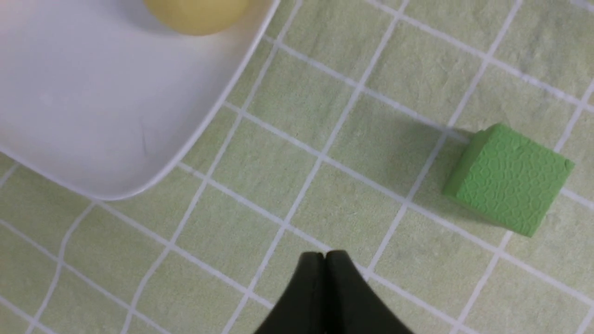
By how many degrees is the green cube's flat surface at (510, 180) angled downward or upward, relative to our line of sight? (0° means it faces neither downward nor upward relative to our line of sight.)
1° upward
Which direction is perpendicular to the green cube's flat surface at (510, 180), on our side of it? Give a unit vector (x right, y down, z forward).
[-0.16, -0.05, -0.99]
